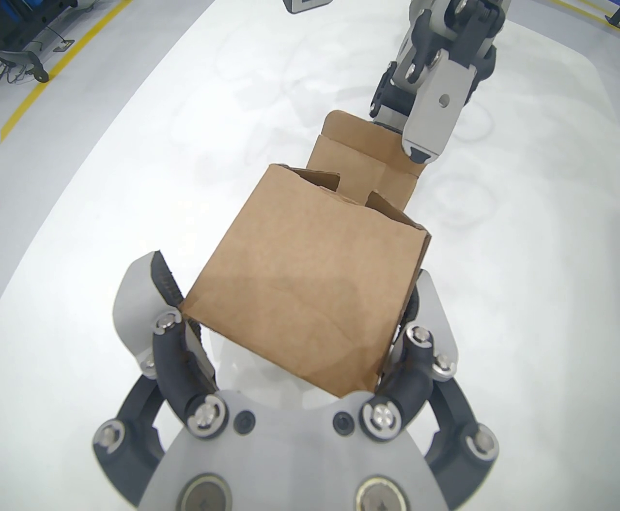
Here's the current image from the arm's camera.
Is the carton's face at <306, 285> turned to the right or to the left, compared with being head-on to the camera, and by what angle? 6° to the right
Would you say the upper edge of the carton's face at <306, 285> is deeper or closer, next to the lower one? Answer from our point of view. Deeper
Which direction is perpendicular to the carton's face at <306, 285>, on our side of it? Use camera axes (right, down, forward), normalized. x=0.11, y=-0.33, z=-0.94
